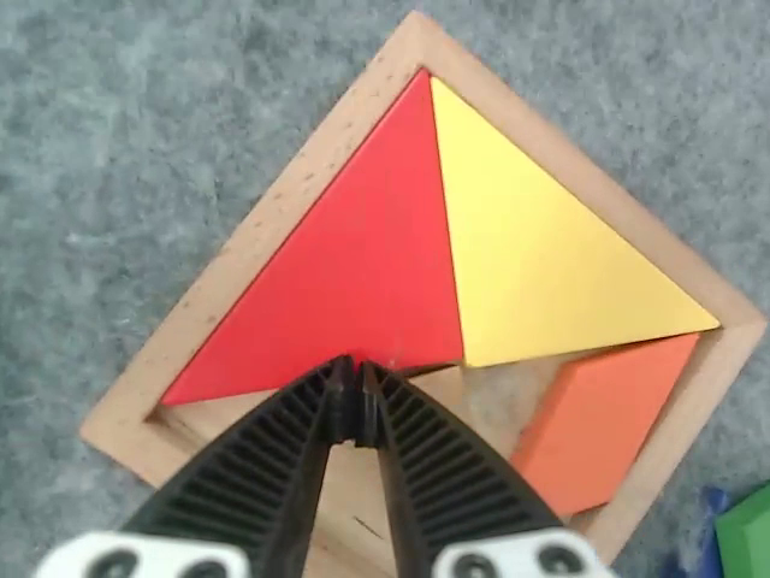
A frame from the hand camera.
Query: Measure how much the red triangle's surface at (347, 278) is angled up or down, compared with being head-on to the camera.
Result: Up by 1°
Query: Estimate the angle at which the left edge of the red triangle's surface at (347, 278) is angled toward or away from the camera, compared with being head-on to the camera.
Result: Toward the camera by 4°
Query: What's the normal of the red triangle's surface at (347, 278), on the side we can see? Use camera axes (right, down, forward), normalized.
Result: x=0.14, y=0.00, z=-0.99
